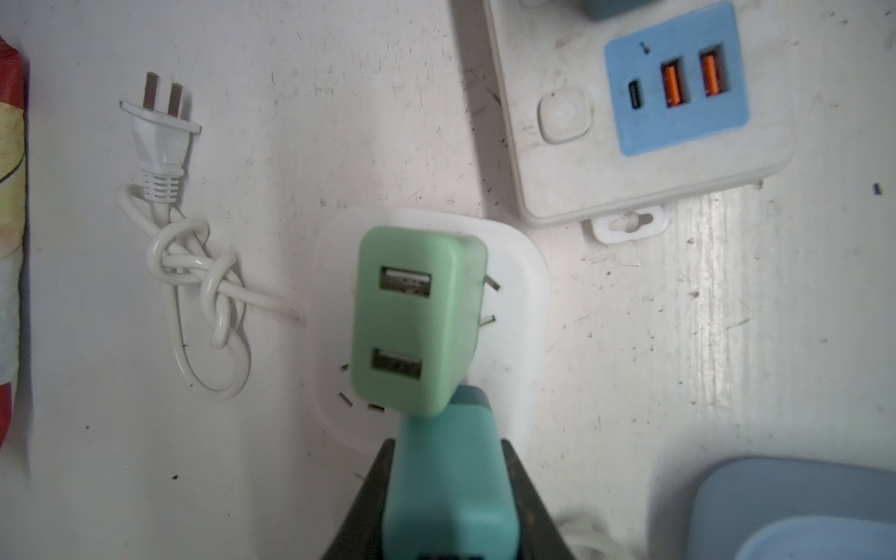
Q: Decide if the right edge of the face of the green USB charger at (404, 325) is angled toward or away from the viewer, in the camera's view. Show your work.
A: Normal (right, down, forward): (-0.19, 0.13, -0.97)
Result: Toward
